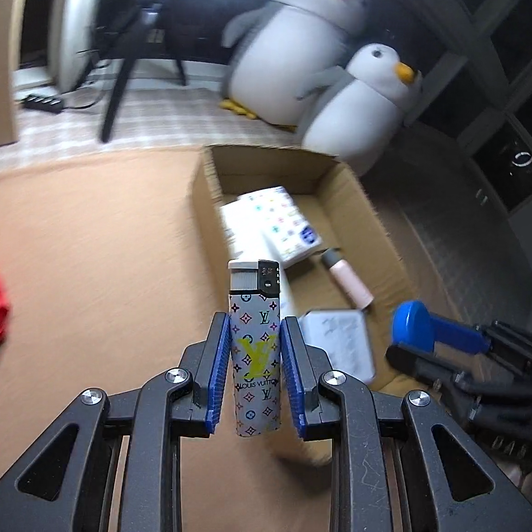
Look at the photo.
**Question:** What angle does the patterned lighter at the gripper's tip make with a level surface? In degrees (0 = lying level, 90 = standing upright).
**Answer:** 24 degrees

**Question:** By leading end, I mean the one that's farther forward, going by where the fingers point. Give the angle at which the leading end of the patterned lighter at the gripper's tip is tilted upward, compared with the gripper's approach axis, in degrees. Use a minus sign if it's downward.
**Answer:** 69

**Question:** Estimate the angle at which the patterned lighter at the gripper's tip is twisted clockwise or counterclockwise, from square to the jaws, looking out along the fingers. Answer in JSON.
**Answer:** {"direction": "CCW", "degrees": 3}

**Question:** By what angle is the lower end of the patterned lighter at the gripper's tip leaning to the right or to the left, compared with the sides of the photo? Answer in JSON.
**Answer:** {"direction": "right", "degrees": 2}

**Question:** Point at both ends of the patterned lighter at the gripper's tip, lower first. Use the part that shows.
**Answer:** (260, 437) and (253, 259)

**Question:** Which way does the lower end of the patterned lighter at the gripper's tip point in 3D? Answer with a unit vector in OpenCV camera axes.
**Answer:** x=0.04, y=1.00, z=-0.03

